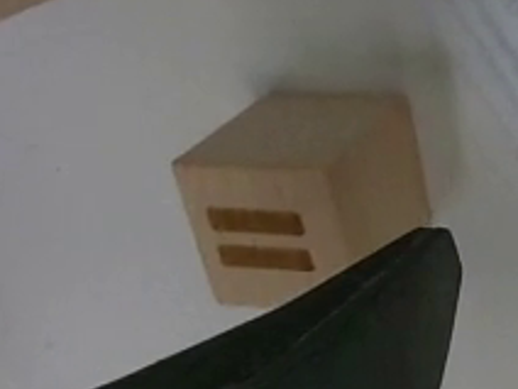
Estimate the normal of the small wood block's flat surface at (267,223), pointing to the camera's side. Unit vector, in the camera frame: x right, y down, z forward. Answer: [-0.50, 0.49, -0.72]
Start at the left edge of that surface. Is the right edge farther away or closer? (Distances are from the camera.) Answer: closer
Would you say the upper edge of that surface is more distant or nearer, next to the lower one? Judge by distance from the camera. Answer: nearer
